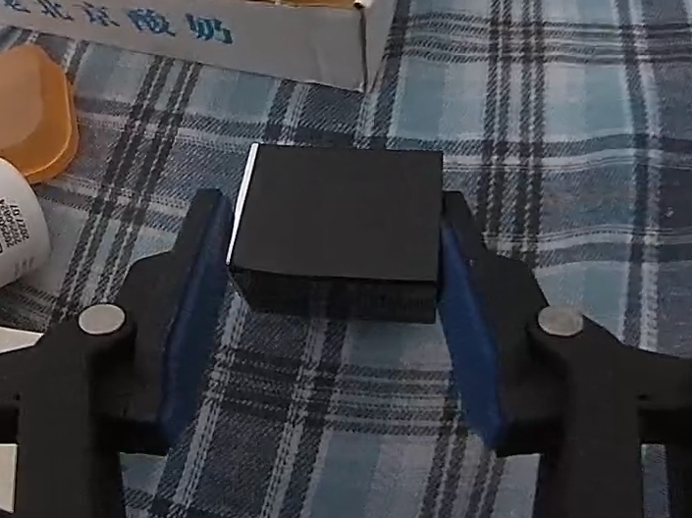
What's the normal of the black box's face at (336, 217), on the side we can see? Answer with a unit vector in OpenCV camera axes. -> x=-0.05, y=-0.39, z=-0.92
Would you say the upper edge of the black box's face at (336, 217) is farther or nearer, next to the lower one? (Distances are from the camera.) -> Farther.
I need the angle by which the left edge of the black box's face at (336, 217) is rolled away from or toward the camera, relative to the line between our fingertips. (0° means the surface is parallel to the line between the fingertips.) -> 5° away.
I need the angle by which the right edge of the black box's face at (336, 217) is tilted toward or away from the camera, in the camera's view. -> 4° toward.
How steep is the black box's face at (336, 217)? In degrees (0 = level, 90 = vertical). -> 6°.
